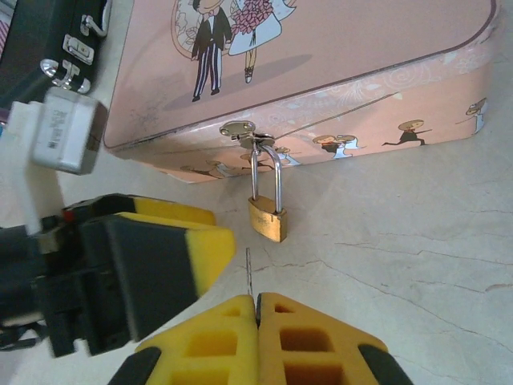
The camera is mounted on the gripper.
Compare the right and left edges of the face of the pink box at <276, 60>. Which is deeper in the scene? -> The left edge
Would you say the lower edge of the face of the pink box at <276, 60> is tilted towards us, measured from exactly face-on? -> Yes
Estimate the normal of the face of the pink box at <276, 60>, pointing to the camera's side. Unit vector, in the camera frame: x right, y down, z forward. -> x=-0.53, y=-0.26, z=-0.80
